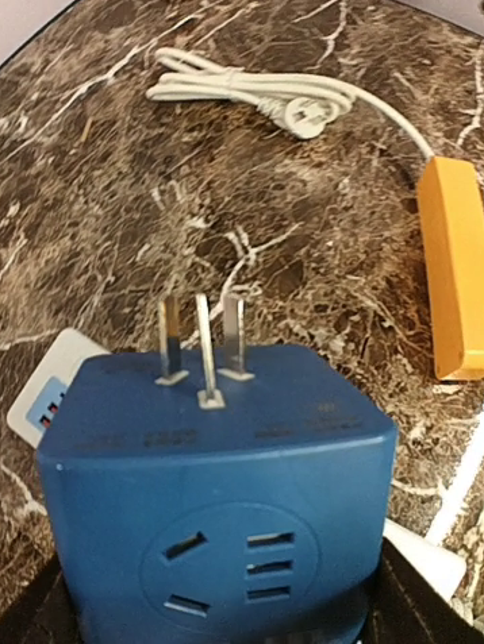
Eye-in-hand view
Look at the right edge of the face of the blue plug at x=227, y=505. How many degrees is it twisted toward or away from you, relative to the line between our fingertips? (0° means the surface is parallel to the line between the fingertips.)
7° away from me

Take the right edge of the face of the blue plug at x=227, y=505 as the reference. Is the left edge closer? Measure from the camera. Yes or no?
yes

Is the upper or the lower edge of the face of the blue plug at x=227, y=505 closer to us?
the upper edge

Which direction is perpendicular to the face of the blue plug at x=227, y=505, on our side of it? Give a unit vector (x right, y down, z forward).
x=0.16, y=0.21, z=-0.96

